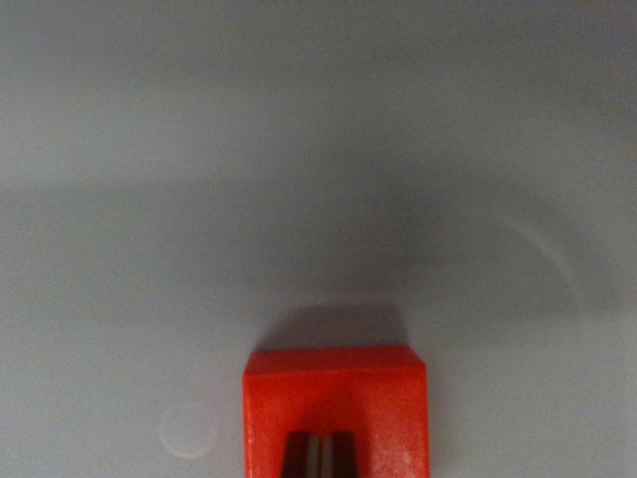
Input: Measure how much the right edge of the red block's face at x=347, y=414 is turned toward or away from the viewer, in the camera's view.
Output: away by 6 degrees
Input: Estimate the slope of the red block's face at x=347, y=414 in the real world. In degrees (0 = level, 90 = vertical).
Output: 1 degree
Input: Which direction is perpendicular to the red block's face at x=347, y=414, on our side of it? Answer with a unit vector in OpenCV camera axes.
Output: x=0.05, y=0.05, z=-1.00
